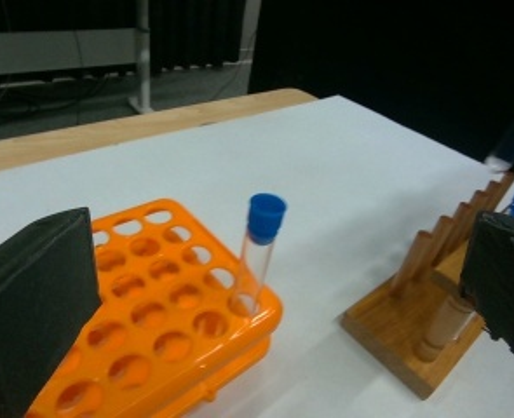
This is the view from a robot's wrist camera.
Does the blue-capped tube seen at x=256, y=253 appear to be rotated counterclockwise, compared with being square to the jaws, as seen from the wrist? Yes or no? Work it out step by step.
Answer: Ends: lower x=241, y=314; upper x=270, y=194
Axis, upper to lower (right, down, forward): x=-0.17, y=0.78, z=0.60
Fingers: x=-0.04, y=-0.30, z=0.95
Result: No.
